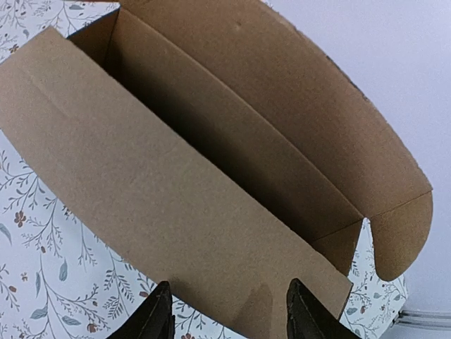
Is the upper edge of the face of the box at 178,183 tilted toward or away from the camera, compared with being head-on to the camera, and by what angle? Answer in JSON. {"direction": "away", "degrees": 8}
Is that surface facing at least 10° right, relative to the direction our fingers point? Yep.
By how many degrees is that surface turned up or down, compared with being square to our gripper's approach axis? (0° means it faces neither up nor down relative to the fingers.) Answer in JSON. {"direction": "up", "degrees": 36}
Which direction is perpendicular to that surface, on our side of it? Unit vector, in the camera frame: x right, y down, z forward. x=0.27, y=-0.19, z=-0.94
